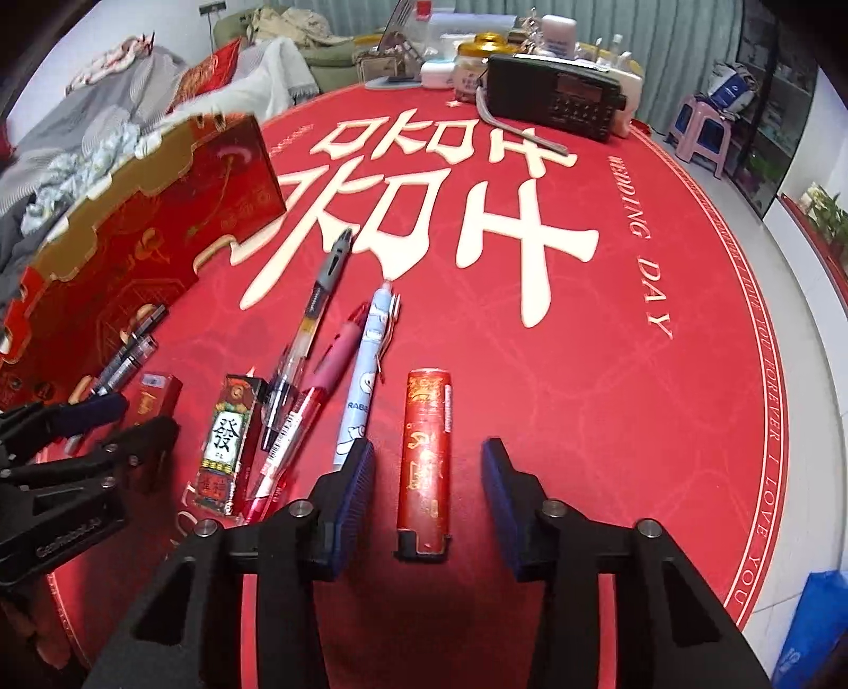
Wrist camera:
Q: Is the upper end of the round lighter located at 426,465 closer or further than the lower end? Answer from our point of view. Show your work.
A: Ends: upper 431,368; lower 420,561
Axis, lower to upper (right, down, forward): (0.06, -0.85, 0.53)
Result: Further.
